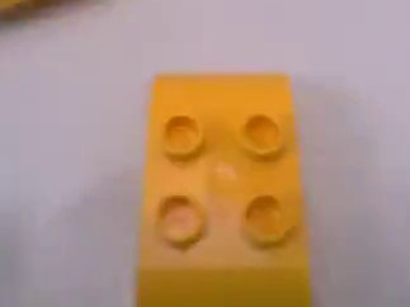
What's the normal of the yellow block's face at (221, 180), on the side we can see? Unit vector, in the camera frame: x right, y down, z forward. [-0.03, -0.36, -0.93]
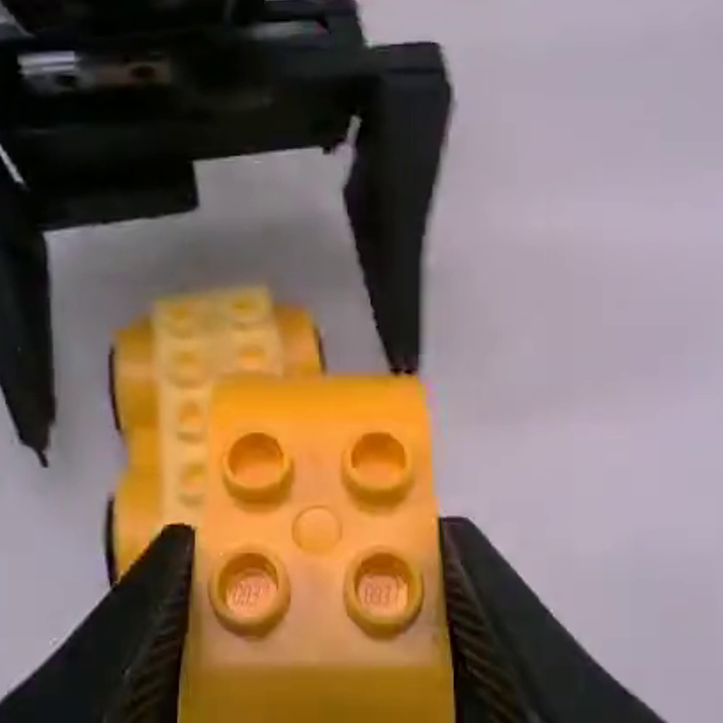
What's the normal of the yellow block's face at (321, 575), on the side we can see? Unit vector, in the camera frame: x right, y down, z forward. [0.08, -0.44, -0.90]
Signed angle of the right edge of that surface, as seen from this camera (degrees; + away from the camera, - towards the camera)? 2
